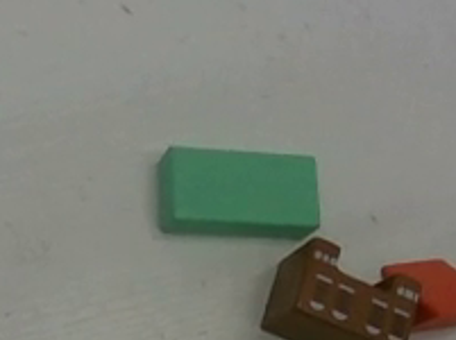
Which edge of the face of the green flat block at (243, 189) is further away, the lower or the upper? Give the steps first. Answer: Normal (right, down, forward): x=0.36, y=-0.37, z=-0.86
Result: The upper edge
